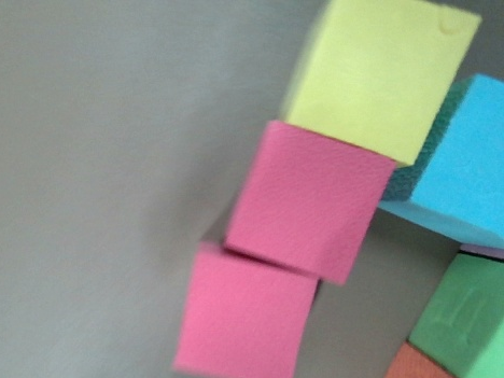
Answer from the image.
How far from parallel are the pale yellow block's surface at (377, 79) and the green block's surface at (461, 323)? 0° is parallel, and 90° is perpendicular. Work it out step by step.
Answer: Normal (right, down, forward): [0.04, 0.07, -1.00]
Other normal: [-0.90, -0.41, -0.11]
Result: 88°
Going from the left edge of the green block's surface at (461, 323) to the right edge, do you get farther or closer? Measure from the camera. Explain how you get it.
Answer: Normal (right, down, forward): [-0.90, -0.41, -0.11]
Result: closer
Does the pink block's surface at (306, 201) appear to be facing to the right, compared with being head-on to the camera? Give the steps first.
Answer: Normal (right, down, forward): [0.08, 0.00, -1.00]
Result: yes
